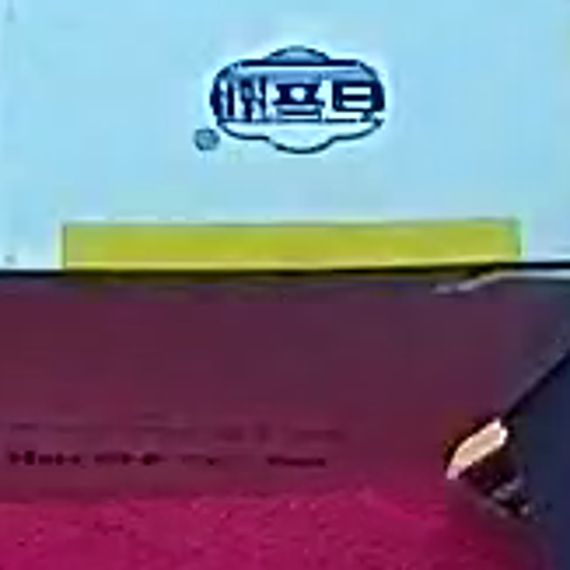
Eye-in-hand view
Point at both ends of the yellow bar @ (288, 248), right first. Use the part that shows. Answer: (519, 242) and (57, 247)
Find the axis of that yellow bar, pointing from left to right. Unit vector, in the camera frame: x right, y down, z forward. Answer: x=0.98, y=0.00, z=0.20
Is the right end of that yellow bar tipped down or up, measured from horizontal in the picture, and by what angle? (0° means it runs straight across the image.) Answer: 1° up
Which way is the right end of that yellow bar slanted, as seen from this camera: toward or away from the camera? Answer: away from the camera
